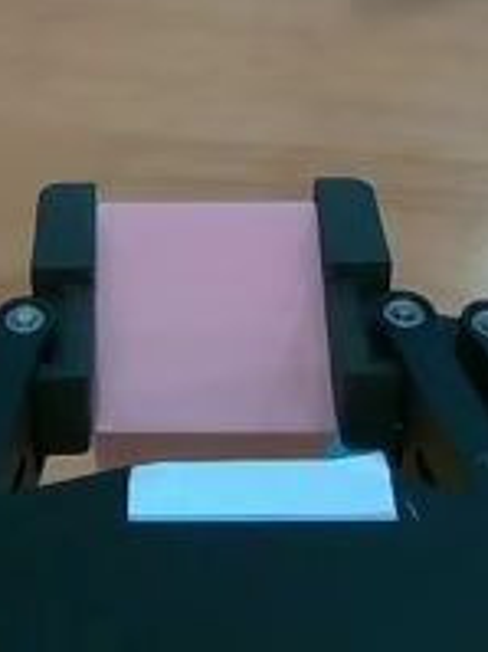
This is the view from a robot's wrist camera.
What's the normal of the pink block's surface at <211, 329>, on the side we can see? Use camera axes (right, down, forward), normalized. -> x=0.02, y=-0.45, z=-0.89
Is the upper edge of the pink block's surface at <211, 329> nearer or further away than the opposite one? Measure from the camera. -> further away
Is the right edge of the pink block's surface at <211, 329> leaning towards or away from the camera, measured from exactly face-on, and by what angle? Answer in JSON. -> {"direction": "none", "degrees": 0}
